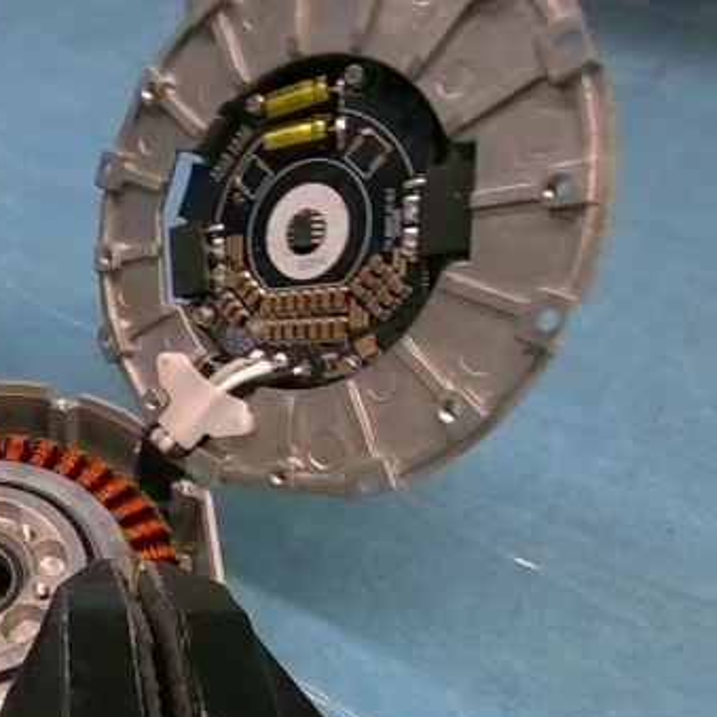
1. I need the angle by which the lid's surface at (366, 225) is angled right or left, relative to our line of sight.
Left by 29 degrees
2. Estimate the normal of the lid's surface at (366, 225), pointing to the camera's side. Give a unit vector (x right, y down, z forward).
x=-0.48, y=0.00, z=-0.88
